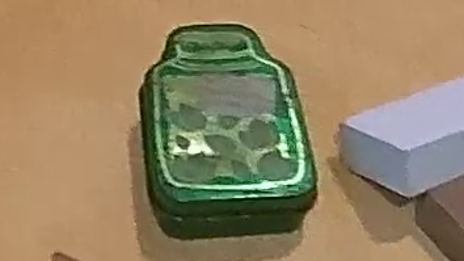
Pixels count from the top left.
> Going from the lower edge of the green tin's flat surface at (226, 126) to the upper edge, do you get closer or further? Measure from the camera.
Further.
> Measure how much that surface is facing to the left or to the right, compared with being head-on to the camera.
Right by 6 degrees.
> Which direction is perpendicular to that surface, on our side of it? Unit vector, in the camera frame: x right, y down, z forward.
[0.09, -0.65, -0.76]
